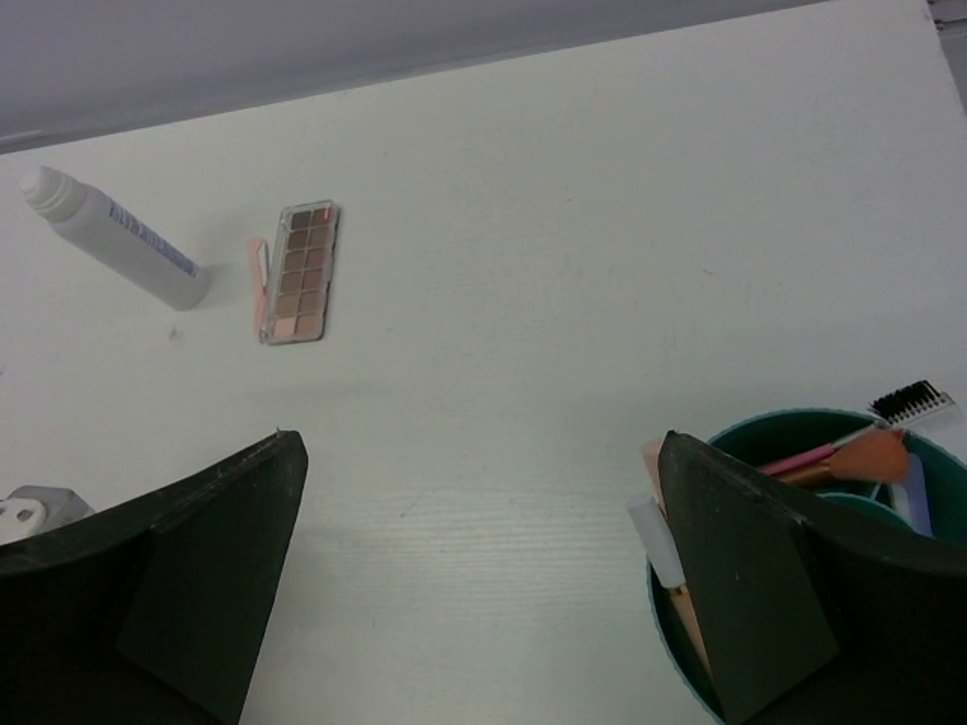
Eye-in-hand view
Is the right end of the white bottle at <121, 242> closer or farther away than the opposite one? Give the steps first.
Ends: right <201, 299>; left <26, 175>
Axis, left to right (right, down, forward): [0.27, 0.39, 0.88]
Result: Farther away.
